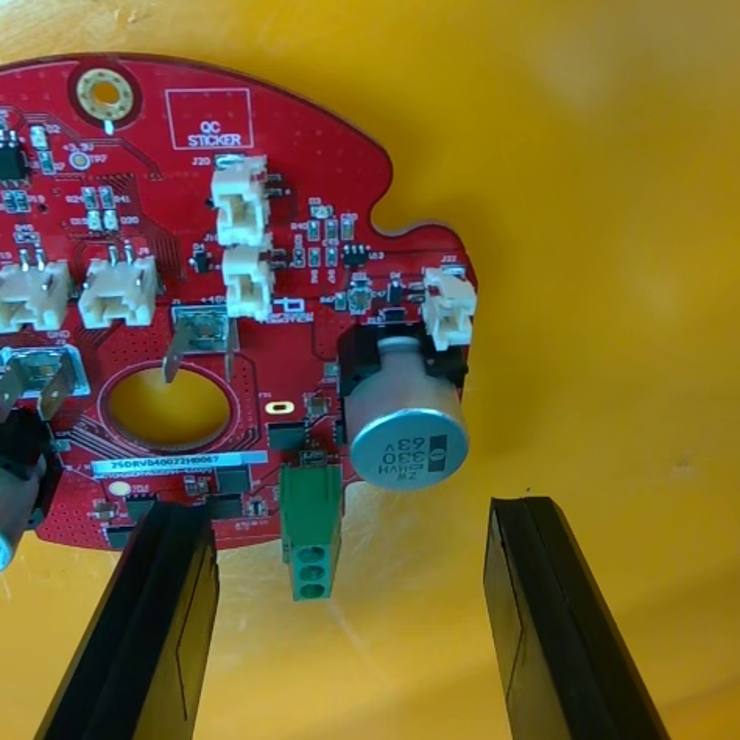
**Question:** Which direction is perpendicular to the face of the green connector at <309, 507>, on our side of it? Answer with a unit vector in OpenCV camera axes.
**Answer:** [0.03, -0.65, -0.76]

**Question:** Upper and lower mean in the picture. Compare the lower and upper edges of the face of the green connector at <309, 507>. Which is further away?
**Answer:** Upper.

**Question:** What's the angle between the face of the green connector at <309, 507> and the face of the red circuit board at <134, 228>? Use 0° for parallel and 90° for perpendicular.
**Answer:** 84 degrees.

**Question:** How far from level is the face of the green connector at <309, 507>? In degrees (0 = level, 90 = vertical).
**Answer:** 75 degrees.

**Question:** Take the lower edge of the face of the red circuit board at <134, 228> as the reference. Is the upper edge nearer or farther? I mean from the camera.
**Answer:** Nearer.

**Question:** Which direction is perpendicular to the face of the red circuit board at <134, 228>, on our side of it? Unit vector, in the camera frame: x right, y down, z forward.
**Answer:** [0.12, 0.68, -0.72]

